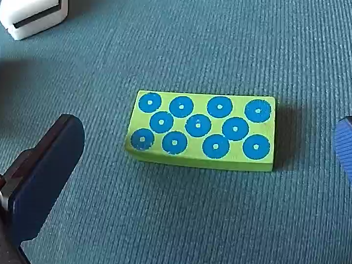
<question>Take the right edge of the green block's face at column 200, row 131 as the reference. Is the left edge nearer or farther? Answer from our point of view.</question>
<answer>farther</answer>
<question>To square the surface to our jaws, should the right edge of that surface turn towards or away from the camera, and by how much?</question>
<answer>turn it away from the camera by 9 deg</answer>
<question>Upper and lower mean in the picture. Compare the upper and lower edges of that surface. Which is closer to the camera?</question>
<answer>lower</answer>
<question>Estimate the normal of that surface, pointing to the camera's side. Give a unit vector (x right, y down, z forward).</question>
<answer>x=-0.25, y=-0.28, z=-0.93</answer>
